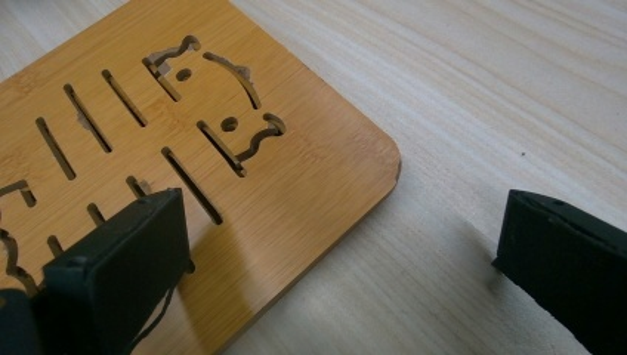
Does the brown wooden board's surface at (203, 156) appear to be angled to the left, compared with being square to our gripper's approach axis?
yes
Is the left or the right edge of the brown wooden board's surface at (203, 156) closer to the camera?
right
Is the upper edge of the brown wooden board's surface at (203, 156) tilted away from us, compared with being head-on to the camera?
yes
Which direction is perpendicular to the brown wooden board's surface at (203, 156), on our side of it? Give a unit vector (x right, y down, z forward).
(-0.10, -0.36, -0.93)
